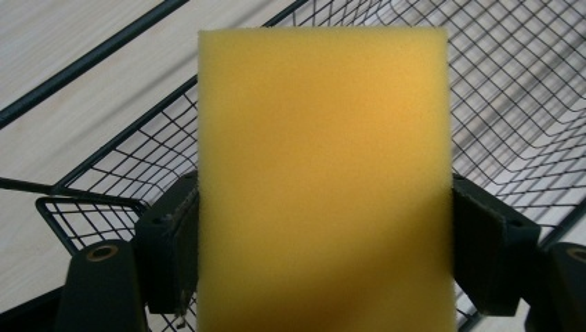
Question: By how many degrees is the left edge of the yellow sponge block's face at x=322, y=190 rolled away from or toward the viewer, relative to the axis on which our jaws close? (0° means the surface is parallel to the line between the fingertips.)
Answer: 0°.

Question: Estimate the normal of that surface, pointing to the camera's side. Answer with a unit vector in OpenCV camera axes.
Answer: (0.01, 0.02, -1.00)

